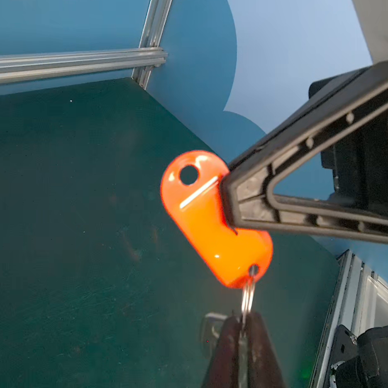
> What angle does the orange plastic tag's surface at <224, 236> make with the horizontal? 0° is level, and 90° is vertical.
54°
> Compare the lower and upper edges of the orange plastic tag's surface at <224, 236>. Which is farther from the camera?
Lower
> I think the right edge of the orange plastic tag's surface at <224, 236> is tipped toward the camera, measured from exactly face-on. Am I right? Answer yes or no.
No
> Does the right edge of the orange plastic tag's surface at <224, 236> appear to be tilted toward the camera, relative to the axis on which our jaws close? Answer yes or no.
No
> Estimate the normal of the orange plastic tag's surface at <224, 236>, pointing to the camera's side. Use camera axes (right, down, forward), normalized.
(0.12, 0.21, -0.97)
